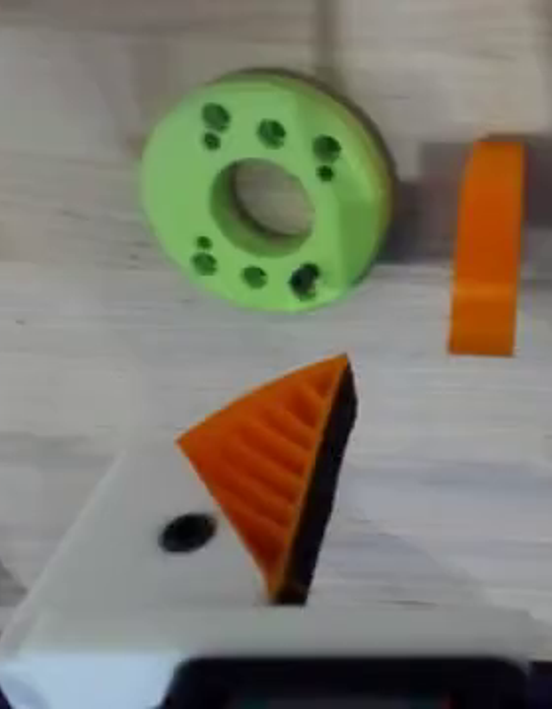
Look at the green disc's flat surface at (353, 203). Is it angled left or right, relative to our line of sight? left
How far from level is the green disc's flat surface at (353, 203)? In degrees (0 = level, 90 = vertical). 0°
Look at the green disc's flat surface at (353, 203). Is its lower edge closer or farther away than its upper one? farther away
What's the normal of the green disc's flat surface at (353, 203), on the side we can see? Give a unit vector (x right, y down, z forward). [-0.29, 0.53, -0.80]
